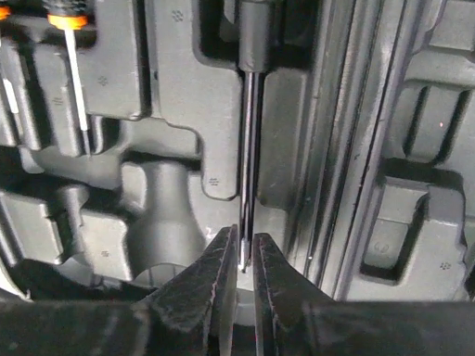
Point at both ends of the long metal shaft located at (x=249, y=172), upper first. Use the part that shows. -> (x=254, y=72) and (x=244, y=271)
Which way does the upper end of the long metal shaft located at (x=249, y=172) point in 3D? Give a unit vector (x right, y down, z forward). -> [0.03, -0.90, -0.44]
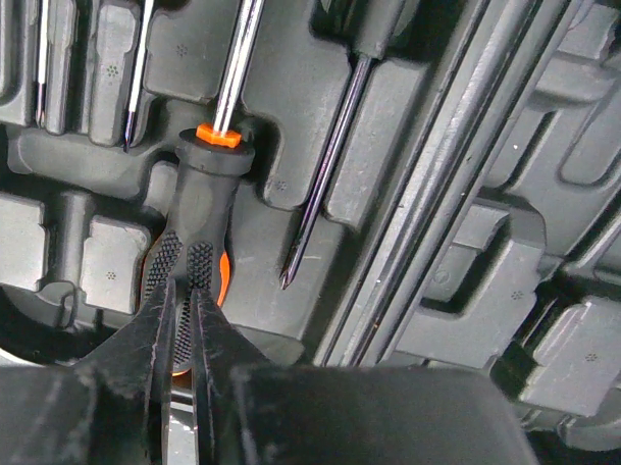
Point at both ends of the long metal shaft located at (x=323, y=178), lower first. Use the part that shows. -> (x=283, y=288) and (x=367, y=55)
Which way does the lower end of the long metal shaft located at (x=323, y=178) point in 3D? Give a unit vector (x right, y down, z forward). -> [-0.31, 0.86, 0.41]
